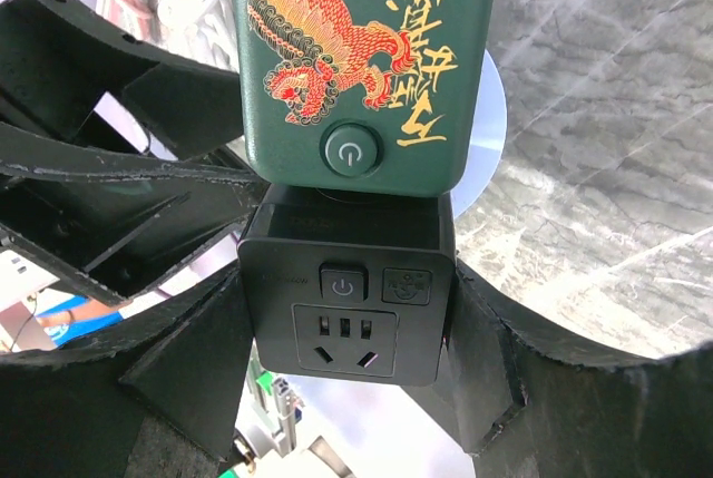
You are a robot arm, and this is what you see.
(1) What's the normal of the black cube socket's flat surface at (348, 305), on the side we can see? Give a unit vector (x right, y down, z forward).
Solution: [-0.11, 0.55, -0.83]
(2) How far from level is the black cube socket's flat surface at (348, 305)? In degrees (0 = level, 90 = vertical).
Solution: 40°.
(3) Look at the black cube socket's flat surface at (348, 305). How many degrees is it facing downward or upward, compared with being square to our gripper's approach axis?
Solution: 21° up.
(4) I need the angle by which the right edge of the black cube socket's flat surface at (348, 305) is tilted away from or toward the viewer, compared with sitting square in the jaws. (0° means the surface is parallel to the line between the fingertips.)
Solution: 5° toward.
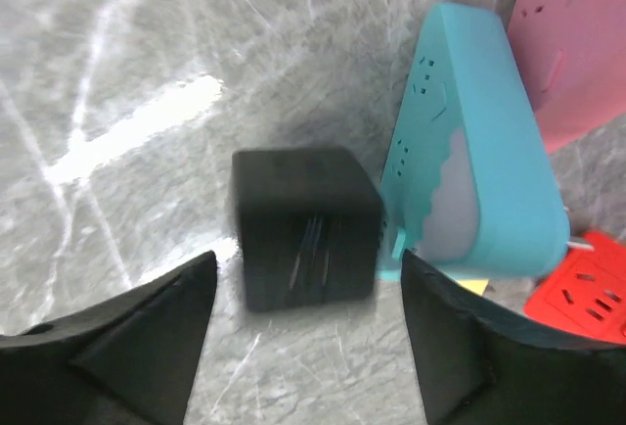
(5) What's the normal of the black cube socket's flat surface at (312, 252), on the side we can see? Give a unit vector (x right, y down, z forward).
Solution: [0.09, 0.41, -0.91]
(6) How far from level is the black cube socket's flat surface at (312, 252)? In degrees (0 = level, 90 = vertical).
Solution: 6°.
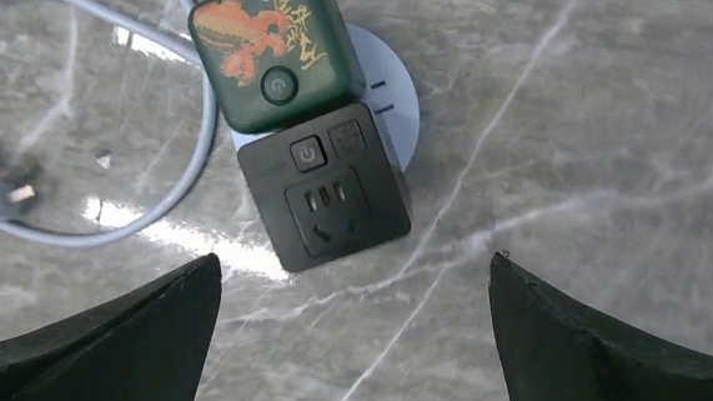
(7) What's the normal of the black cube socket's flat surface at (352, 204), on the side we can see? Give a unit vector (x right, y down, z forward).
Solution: [-0.12, 0.17, -0.98]
